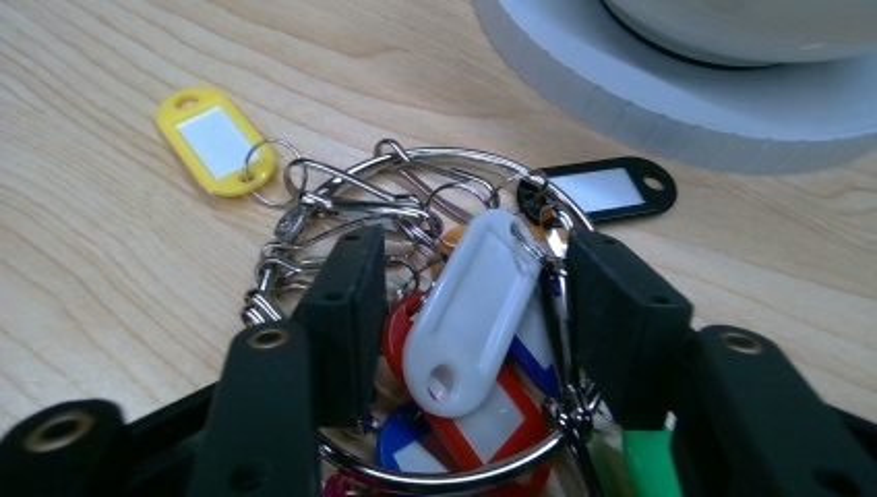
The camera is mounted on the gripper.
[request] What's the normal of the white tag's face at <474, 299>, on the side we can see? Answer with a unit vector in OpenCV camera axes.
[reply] x=0.11, y=-0.42, z=-0.90
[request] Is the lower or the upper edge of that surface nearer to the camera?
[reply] lower
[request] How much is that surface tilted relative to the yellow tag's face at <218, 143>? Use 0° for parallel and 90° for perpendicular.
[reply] 4°
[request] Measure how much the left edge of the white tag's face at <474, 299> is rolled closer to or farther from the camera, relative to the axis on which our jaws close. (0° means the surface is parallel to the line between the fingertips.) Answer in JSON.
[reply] {"direction": "closer", "degrees": 6}
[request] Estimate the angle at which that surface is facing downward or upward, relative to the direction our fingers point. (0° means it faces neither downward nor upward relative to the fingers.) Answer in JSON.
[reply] {"direction": "up", "degrees": 43}
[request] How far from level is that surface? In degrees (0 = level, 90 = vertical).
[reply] 4°
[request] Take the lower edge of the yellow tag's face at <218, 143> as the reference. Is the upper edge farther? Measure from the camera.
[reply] yes
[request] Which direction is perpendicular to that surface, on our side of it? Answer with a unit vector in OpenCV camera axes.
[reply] x=0.07, y=-0.48, z=-0.88
